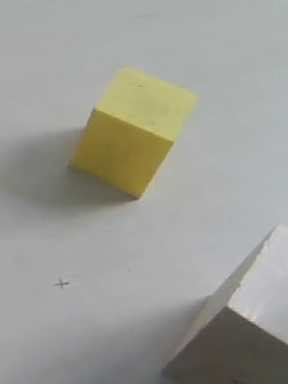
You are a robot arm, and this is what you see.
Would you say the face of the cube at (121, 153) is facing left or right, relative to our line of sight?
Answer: left
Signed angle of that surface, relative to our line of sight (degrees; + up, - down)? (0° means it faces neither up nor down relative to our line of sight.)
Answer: -37
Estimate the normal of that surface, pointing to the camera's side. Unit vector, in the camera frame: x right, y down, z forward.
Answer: (-0.30, 0.61, -0.73)
